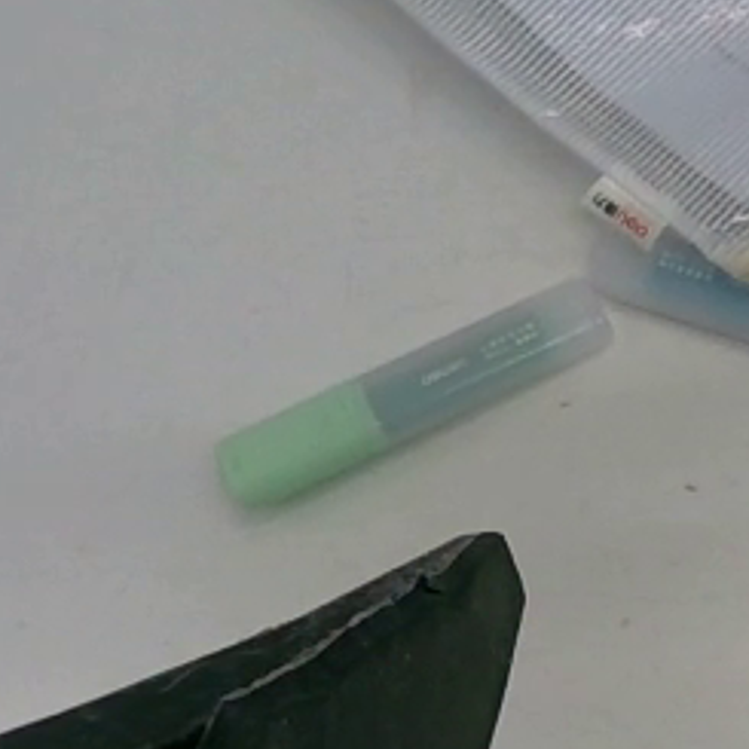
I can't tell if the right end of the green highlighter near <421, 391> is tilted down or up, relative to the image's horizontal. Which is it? Up.
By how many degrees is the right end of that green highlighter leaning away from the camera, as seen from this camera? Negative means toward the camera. -1
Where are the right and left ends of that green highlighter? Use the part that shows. <601, 304> and <225, 486>
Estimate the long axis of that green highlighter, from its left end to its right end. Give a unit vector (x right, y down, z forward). (0.89, -0.46, -0.04)
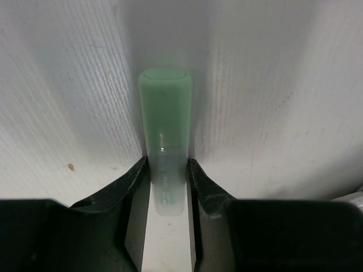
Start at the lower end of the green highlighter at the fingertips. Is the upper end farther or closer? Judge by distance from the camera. Closer.
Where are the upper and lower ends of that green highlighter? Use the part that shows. <164, 68> and <171, 215>
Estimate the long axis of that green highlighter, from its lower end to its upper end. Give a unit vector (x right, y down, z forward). (0.00, -0.78, -0.62)
